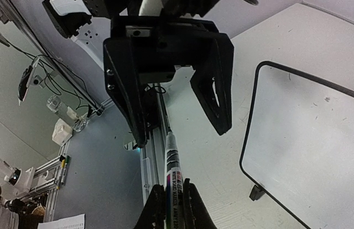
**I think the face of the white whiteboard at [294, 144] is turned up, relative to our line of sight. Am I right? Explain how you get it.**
Normal (right, down, forward): (-0.89, 0.24, -0.39)
Result: No.

